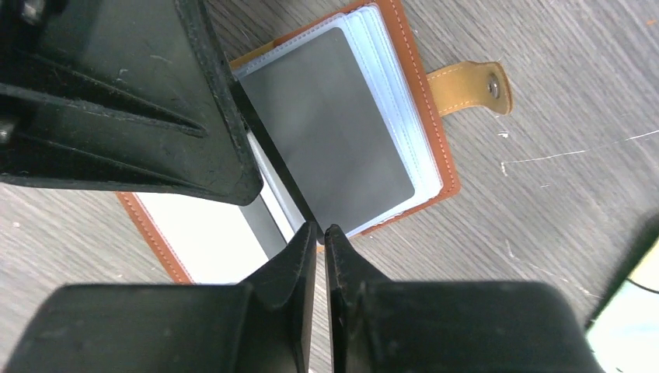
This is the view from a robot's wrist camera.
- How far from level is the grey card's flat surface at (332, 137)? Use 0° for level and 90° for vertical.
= 5°
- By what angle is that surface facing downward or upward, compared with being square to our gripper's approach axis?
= 36° upward
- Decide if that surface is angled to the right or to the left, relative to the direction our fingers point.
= to the right
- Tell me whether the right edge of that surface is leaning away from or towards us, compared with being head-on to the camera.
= away from us
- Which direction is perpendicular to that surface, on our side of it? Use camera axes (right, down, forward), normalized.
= (0.14, 0.24, -0.96)
